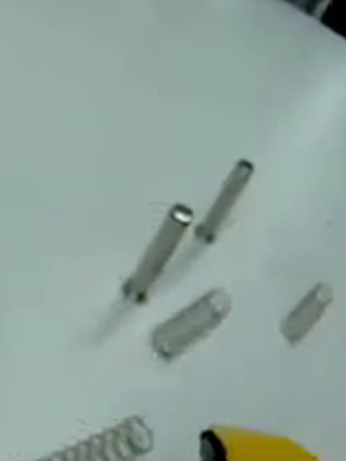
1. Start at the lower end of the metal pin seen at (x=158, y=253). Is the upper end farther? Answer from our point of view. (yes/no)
No
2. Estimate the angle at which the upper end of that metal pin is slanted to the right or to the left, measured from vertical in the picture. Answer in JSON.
{"direction": "right", "degrees": 30}
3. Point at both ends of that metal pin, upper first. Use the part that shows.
(x=184, y=205) and (x=130, y=300)
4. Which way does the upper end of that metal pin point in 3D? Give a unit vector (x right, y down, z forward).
(0.41, -0.70, -0.58)
